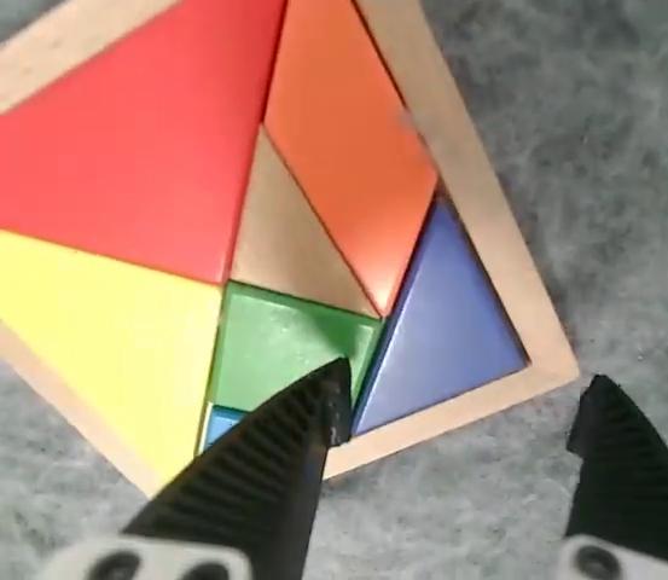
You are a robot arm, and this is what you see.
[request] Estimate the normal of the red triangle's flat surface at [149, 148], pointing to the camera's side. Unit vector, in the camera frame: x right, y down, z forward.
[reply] x=-0.12, y=0.50, z=-0.86
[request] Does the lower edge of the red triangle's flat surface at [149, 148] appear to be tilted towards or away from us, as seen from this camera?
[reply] Away from us.
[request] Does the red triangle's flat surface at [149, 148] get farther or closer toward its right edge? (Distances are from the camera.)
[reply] Closer.
